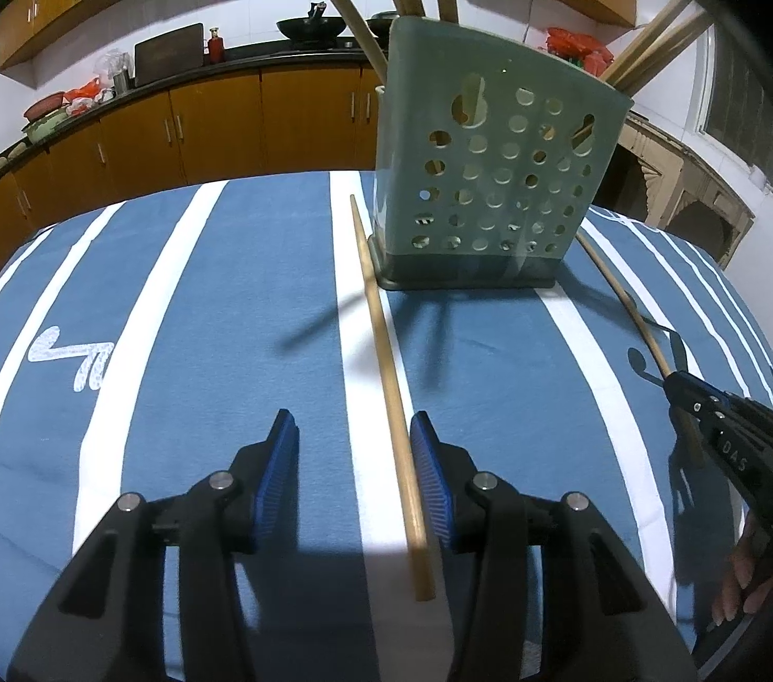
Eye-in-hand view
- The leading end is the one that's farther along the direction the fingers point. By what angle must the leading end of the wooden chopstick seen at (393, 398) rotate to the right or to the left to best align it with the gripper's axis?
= turn it 7 degrees right
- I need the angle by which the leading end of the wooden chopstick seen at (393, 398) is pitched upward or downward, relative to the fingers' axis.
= 36 degrees up
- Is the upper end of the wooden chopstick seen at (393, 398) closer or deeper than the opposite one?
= deeper
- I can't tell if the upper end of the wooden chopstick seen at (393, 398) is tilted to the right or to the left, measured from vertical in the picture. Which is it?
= left
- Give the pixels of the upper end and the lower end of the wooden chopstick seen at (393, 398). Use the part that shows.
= (351, 194) and (425, 600)
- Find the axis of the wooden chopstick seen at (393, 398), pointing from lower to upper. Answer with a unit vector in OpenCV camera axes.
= x=-0.16, y=-0.77, z=0.61
